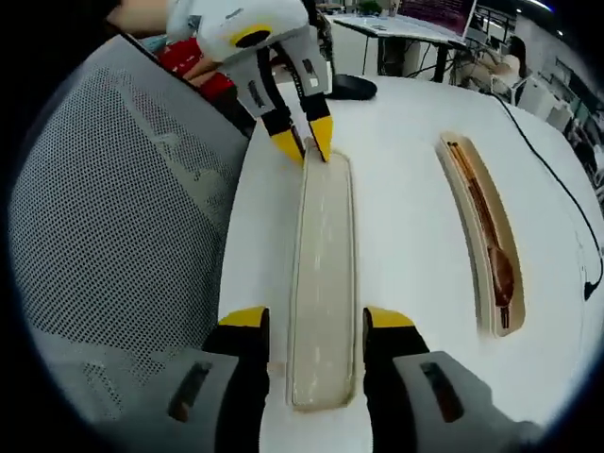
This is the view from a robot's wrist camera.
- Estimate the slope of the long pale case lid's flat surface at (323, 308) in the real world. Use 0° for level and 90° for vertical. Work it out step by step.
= Normal (right, down, forward): x=-0.03, y=-0.36, z=-0.93
Up: x=-0.18, y=-0.44, z=-0.88
Result: 10 degrees
